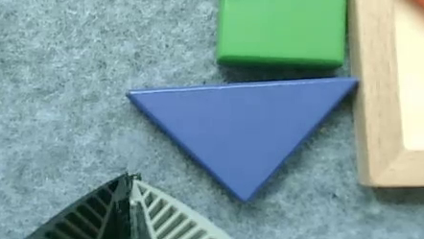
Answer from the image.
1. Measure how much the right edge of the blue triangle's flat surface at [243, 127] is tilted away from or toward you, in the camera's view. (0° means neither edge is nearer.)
7 degrees away.
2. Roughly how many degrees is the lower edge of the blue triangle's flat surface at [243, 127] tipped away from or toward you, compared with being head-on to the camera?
2 degrees toward.
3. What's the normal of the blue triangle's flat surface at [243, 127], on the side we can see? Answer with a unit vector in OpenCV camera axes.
x=0.05, y=-0.05, z=-1.00
